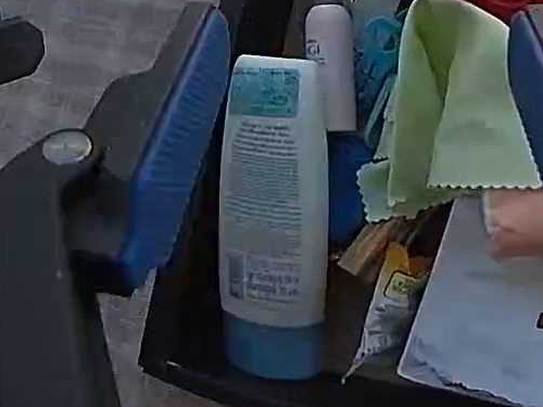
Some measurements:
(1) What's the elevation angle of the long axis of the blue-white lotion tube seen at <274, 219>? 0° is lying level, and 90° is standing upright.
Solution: 11°
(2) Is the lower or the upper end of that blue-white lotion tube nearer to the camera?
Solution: the upper end
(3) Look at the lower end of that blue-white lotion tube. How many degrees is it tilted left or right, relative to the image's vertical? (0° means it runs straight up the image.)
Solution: 2° left
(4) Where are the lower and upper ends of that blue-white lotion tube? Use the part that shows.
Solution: <271, 379> and <281, 57>
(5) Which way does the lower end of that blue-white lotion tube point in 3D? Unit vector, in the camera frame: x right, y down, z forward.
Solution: [-0.05, 0.98, 0.21]
